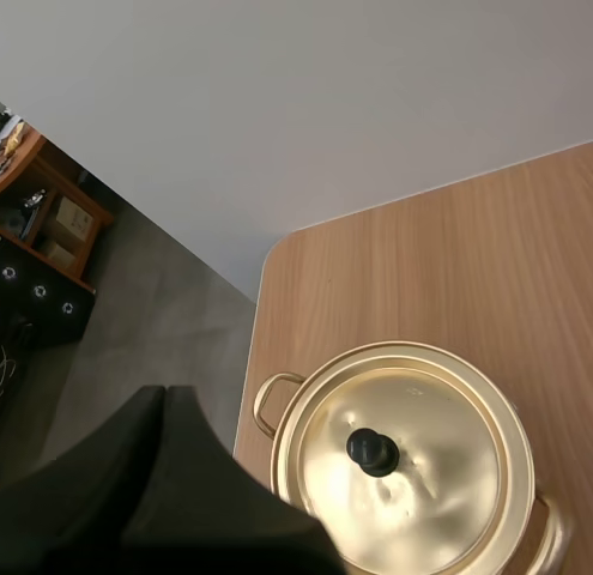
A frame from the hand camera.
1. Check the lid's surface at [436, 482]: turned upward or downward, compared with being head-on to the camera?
Up.
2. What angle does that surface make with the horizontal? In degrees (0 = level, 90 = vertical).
3°.
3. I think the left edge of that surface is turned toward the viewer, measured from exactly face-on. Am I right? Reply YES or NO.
NO
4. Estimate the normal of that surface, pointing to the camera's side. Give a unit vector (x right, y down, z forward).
x=-0.53, y=-0.45, z=-0.72
